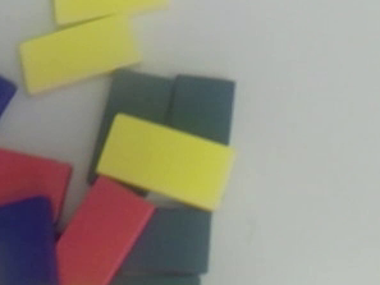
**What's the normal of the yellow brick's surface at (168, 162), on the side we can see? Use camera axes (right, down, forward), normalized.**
x=0.00, y=-0.24, z=-0.97

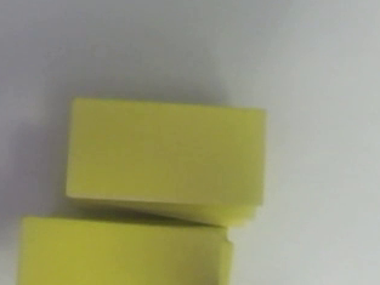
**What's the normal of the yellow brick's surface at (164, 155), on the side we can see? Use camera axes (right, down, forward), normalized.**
x=0.14, y=-0.05, z=-0.99

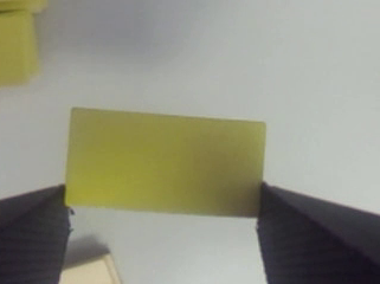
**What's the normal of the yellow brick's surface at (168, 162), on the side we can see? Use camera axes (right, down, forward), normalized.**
x=0.08, y=0.02, z=-1.00

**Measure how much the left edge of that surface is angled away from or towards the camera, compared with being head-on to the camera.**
Towards by 3 degrees

